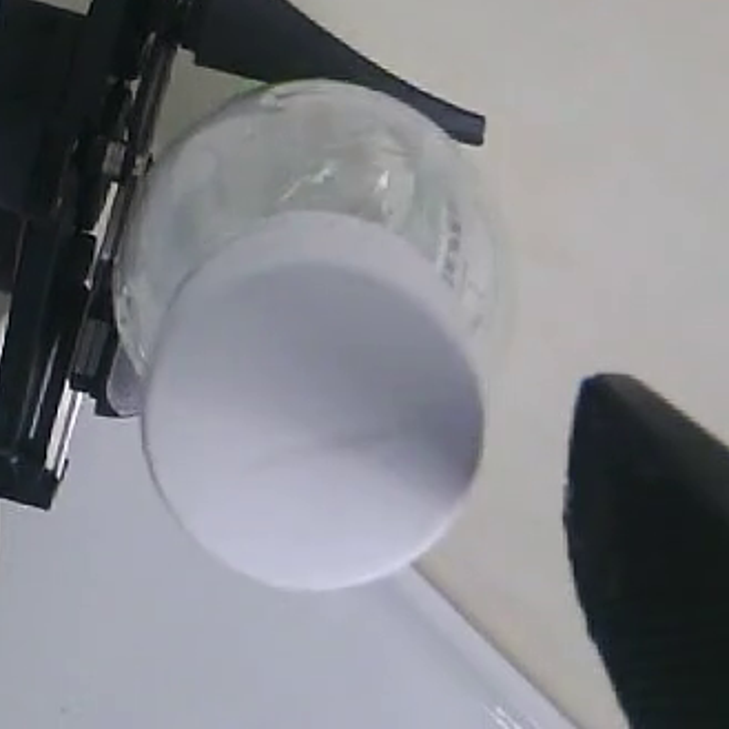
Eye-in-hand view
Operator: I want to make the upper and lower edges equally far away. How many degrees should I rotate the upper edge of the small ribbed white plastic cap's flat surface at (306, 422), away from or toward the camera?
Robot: Turn it 10° away from the camera.
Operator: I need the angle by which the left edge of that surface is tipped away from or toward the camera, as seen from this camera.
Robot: 5° away.
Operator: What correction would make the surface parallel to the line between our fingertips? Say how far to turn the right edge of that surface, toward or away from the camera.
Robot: Turn it 8° away from the camera.
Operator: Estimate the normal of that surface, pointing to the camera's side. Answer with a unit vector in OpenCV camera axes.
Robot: (-0.03, 0.12, -0.99)
